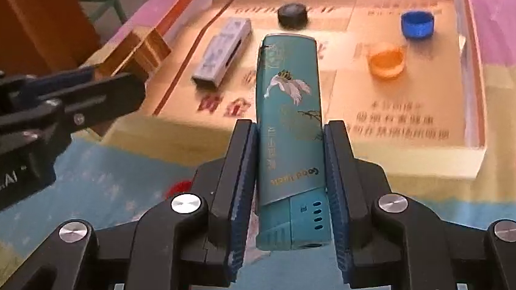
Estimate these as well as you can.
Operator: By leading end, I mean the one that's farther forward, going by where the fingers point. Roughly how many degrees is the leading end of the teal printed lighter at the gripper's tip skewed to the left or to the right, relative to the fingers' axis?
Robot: To the left by 4°.
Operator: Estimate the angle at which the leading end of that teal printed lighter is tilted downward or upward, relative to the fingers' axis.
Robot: Upward by 29°.
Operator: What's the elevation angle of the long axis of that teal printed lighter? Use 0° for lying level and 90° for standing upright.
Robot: 8°.
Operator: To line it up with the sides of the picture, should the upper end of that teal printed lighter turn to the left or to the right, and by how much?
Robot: Turn it to the right by 4°.
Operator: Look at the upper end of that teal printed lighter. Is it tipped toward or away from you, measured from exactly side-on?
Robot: Away from me.
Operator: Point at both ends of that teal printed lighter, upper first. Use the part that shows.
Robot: x=283, y=33 and x=297, y=249
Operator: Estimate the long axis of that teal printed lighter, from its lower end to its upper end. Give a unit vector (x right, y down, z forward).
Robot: (0.00, -0.87, 0.49)
